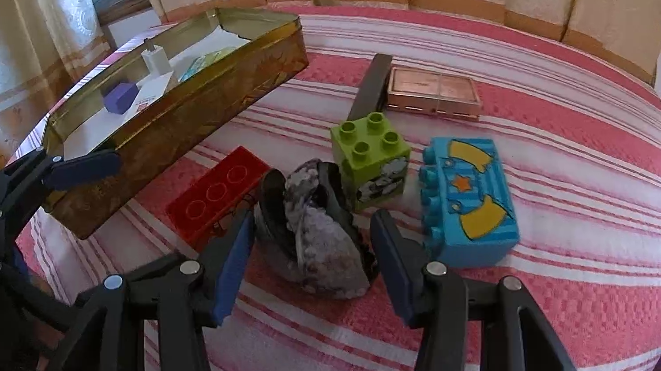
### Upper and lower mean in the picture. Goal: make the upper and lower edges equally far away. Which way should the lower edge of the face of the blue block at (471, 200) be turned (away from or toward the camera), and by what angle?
Turn it 33° away from the camera.

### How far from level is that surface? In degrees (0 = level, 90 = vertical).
1°.

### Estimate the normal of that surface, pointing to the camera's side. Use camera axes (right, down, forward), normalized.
(-0.11, -0.57, -0.81)

